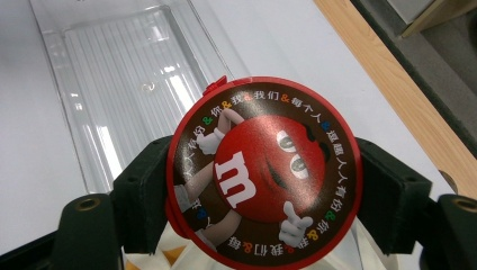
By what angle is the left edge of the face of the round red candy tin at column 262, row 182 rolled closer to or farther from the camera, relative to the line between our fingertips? 0°
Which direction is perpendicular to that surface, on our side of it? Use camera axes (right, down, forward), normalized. (0.00, -0.11, -0.99)
